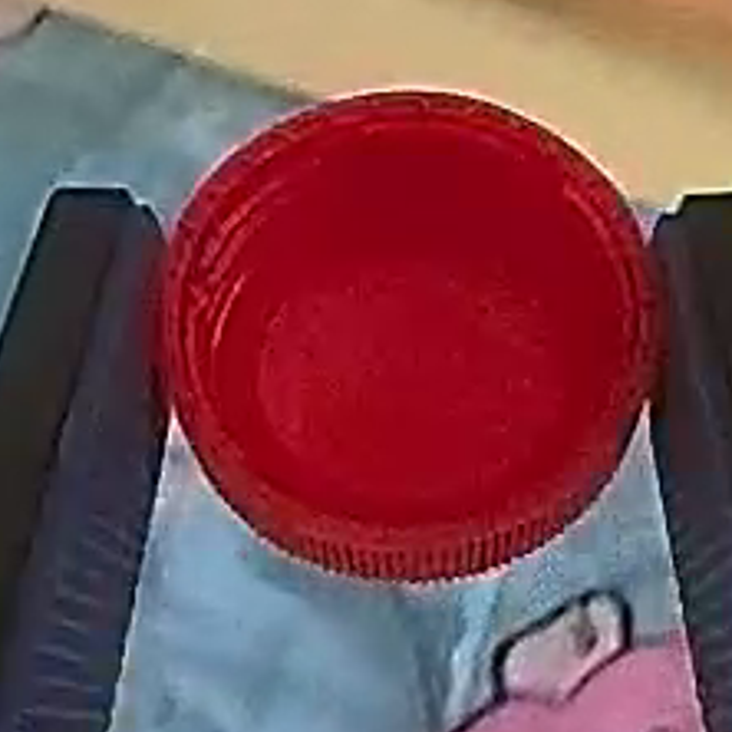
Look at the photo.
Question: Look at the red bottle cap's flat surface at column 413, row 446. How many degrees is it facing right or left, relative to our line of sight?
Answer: Left by 5°.

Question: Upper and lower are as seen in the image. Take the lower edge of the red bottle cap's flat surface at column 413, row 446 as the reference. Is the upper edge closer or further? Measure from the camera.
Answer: Further.

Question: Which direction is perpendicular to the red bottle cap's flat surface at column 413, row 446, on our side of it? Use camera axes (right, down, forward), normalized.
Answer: x=-0.10, y=-0.33, z=-0.94

